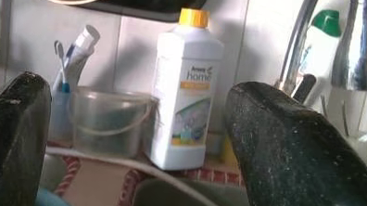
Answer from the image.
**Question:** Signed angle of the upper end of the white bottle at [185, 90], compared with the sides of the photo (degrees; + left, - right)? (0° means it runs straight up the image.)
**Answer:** -5

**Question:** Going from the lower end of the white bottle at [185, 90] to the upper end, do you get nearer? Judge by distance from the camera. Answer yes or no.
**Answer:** Yes.

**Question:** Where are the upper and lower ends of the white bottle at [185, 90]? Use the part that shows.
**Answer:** [192, 9] and [177, 171]

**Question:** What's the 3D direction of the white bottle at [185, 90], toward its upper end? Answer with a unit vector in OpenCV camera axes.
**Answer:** x=0.10, y=-0.98, z=-0.17

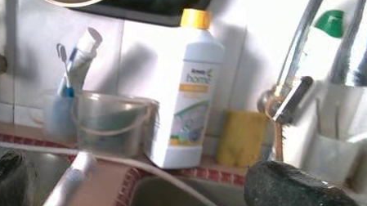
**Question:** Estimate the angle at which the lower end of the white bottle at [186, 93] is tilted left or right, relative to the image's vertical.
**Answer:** Left by 11°.

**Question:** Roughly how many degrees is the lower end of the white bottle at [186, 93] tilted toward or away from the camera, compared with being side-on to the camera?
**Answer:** Away from the camera by 6°.

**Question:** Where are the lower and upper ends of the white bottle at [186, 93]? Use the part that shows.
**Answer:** [171, 169] and [202, 10]

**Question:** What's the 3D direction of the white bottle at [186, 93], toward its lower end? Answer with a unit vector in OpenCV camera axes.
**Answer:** x=-0.17, y=0.98, z=0.12

